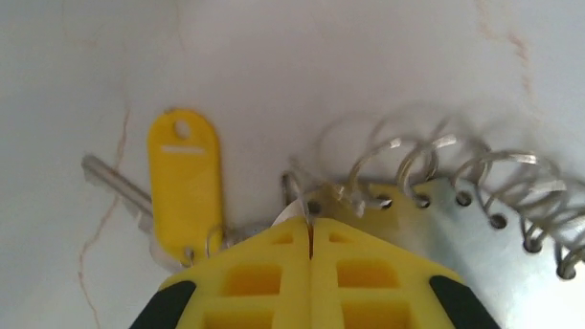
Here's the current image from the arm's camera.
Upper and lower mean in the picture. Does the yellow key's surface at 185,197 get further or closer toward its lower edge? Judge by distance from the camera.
further
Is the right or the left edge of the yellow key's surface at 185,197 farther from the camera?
the left edge
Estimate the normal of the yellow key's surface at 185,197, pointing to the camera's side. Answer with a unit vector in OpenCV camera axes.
x=-0.29, y=0.34, z=-0.89
